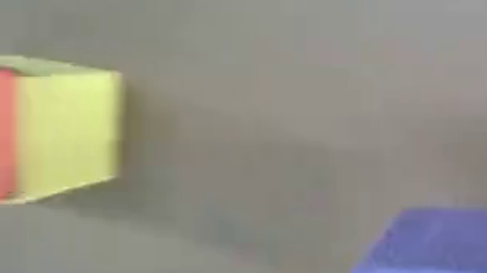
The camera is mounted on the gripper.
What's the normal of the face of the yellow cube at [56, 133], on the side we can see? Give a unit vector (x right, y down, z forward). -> [0.83, 0.13, -0.54]
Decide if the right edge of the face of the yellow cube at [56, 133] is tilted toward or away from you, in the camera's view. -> away
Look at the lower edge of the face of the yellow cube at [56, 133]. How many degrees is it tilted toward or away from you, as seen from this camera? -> away by 10 degrees
